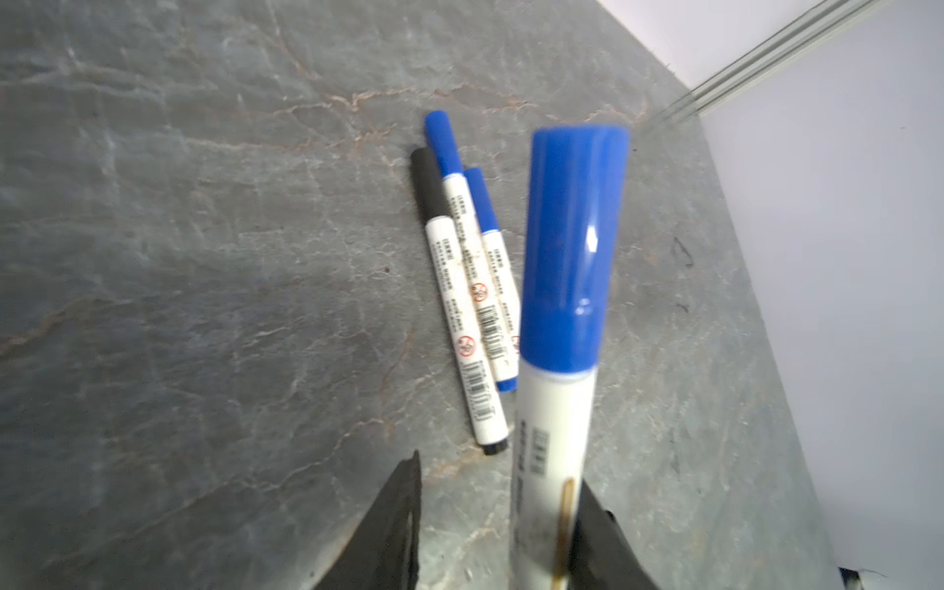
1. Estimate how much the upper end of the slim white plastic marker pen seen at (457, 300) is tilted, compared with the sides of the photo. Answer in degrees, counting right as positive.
-14
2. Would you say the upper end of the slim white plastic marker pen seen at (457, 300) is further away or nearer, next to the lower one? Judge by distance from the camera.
Further away
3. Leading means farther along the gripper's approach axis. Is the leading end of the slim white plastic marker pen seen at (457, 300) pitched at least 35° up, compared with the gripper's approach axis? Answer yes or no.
Yes
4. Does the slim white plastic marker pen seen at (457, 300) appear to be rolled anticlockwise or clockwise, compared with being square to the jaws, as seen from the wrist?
Anticlockwise
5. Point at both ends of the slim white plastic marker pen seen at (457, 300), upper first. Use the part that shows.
(419, 149) and (496, 453)
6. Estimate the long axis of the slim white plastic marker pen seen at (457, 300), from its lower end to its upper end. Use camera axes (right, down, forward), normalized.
[-0.27, -0.96, 0.13]
